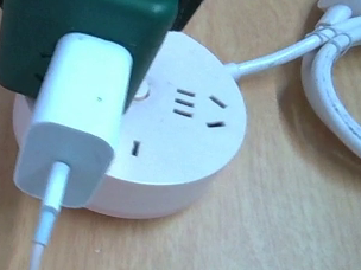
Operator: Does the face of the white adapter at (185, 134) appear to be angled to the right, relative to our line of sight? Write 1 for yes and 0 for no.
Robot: 1
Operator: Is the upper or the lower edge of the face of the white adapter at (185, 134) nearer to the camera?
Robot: lower
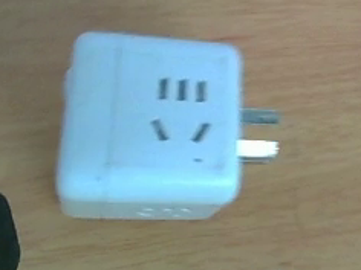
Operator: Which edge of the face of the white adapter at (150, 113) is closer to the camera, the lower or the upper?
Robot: lower
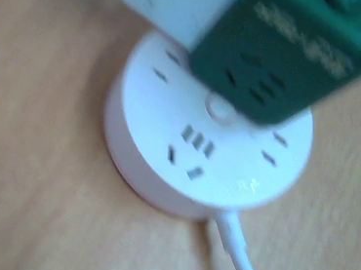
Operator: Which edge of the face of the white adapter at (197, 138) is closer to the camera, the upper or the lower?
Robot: lower
